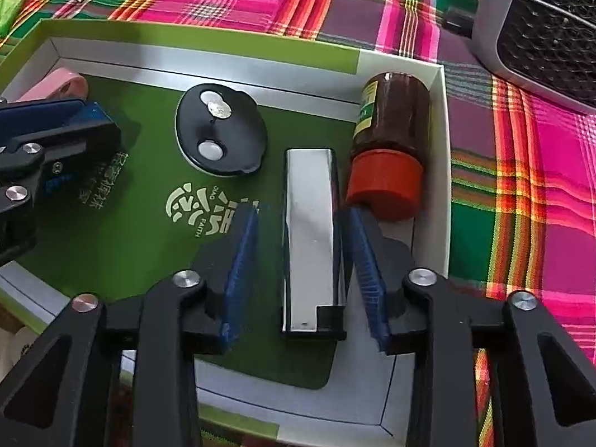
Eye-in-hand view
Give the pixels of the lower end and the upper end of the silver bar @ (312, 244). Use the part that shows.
(311, 339) and (312, 148)
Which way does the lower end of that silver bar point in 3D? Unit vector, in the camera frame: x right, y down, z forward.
[-0.02, 0.93, -0.37]
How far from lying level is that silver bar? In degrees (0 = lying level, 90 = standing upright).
1 deg
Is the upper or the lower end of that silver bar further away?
upper
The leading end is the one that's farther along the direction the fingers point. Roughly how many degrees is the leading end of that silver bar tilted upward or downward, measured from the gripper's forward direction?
up by 37 deg
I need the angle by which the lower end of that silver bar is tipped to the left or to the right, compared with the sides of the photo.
0 deg
